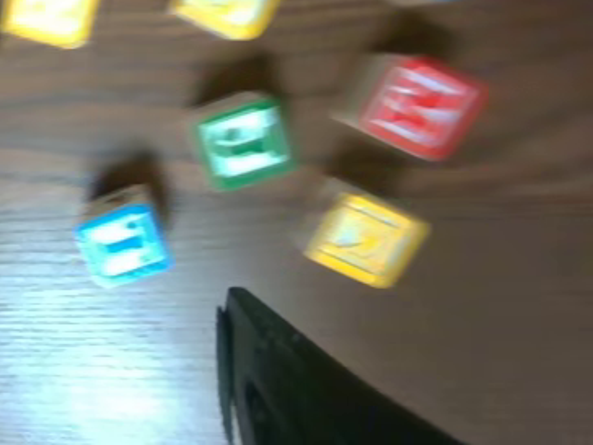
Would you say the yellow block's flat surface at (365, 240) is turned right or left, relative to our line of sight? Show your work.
Normal (right, down, forward): [0.26, 0.32, -0.91]
Result: right

